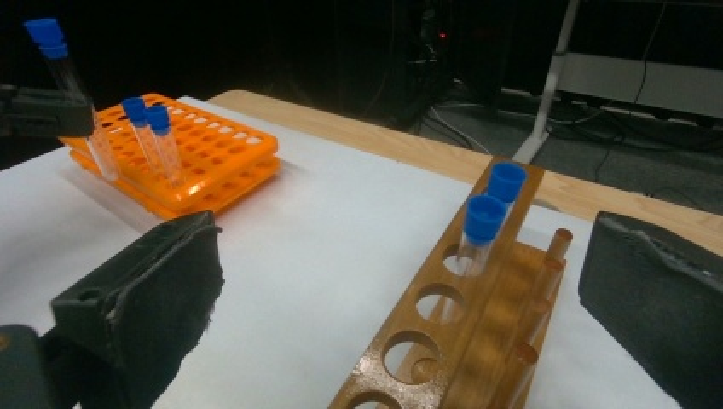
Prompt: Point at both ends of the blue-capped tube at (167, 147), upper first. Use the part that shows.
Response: (155, 106) and (178, 186)

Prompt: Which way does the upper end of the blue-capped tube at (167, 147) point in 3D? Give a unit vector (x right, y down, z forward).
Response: [0.07, -0.79, -0.61]

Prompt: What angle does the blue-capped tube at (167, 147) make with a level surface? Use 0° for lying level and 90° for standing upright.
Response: 84 deg

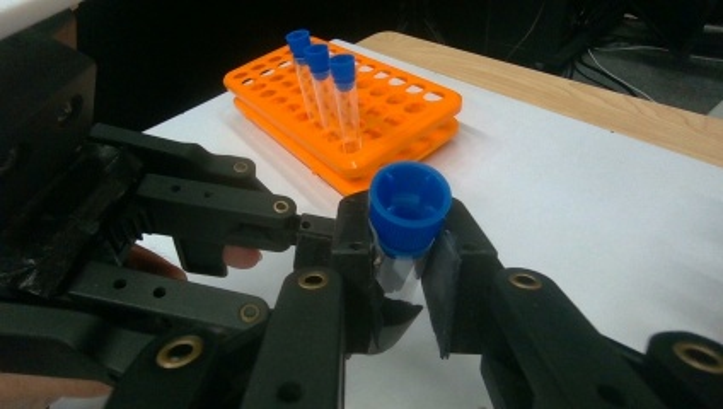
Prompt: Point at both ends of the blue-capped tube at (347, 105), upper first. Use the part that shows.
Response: (342, 54) and (352, 152)

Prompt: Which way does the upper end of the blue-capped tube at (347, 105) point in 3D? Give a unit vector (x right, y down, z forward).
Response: [-0.06, -0.68, -0.73]

